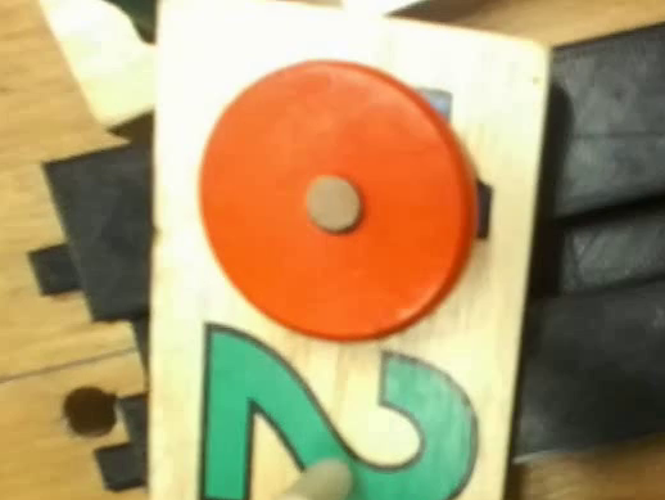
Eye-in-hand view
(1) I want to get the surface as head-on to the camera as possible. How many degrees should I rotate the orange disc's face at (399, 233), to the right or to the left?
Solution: turn it to the right by 7°
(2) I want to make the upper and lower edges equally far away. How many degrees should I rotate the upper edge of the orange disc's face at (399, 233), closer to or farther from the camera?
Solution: turn it closer to the camera by 2°
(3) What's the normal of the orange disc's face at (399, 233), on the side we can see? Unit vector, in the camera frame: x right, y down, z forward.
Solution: [-0.18, -0.01, -0.98]
